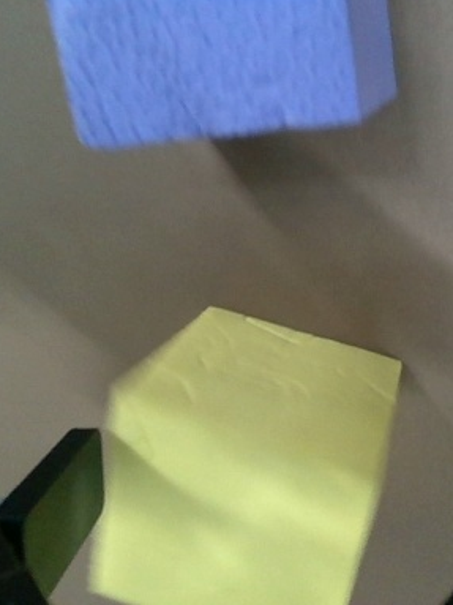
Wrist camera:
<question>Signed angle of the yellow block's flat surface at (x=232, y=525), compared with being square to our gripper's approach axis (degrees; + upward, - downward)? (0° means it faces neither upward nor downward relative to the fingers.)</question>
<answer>-10</answer>
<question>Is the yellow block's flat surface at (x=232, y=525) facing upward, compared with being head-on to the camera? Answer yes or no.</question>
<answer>no</answer>
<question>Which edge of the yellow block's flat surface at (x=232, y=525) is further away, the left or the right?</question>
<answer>left</answer>
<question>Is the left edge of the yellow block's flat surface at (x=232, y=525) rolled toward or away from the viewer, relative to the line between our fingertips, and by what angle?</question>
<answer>12° away</answer>
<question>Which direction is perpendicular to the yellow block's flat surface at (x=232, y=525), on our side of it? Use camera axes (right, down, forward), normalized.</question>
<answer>x=-0.35, y=0.36, z=-0.87</answer>
